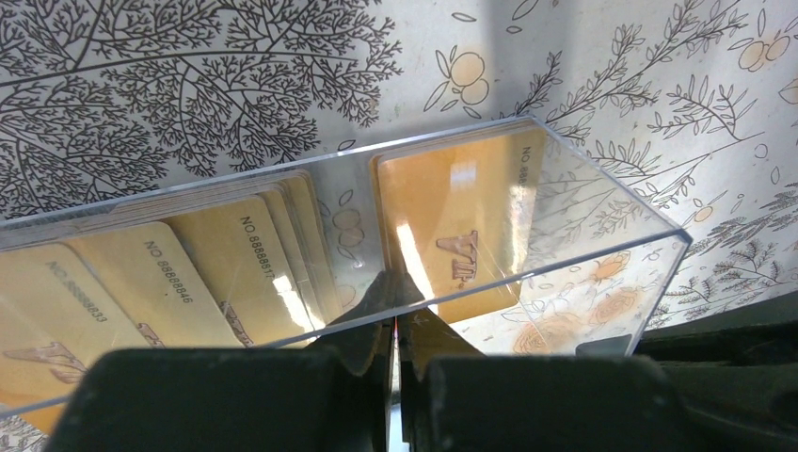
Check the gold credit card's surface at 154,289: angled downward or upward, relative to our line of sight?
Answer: Downward.
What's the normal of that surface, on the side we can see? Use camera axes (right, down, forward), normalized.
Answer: (0.26, 0.35, -0.90)
